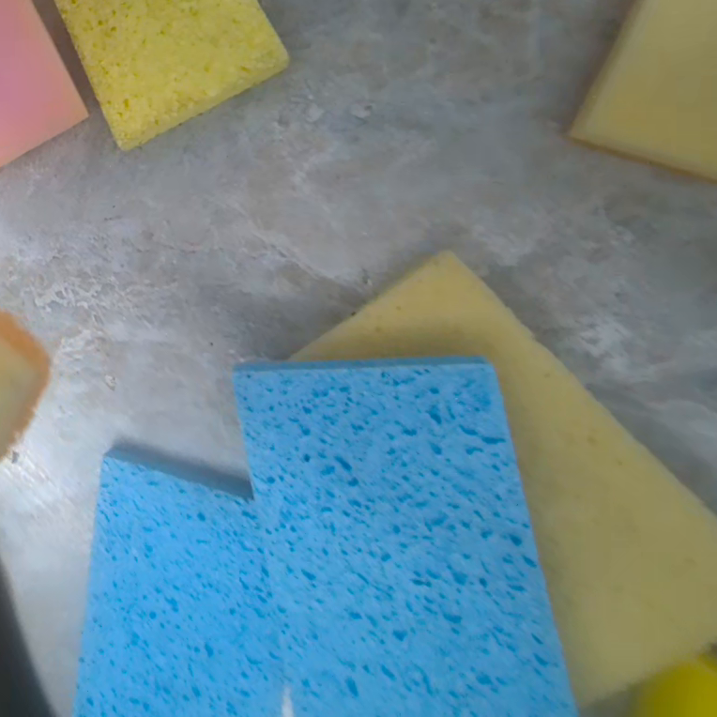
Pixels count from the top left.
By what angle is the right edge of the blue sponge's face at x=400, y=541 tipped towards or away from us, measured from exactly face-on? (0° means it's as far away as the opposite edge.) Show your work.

Normal (right, down, forward): (-0.01, 0.17, -0.99)
Result: 0 degrees.

